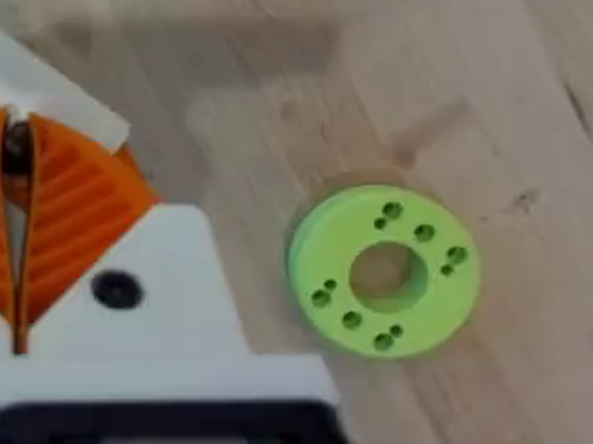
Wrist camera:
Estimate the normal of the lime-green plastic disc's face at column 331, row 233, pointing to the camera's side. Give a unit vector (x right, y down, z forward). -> [0.25, 0.31, -0.92]
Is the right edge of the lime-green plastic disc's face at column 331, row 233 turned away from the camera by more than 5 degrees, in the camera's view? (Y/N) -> Y
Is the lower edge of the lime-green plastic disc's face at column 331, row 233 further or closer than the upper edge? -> further
